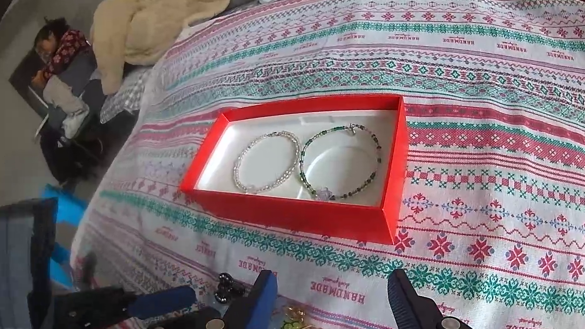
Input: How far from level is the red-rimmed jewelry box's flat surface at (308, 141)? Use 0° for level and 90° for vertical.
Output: 4 degrees
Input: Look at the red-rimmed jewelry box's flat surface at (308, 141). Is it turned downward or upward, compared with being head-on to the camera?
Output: Up
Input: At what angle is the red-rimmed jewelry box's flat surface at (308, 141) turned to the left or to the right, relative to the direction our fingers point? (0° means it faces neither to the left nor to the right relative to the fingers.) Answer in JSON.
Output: {"direction": "left", "degrees": 23}
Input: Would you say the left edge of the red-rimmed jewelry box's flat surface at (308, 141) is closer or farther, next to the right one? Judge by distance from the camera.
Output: Farther
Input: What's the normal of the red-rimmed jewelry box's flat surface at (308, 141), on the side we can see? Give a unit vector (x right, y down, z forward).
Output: (-0.46, -0.46, -0.76)
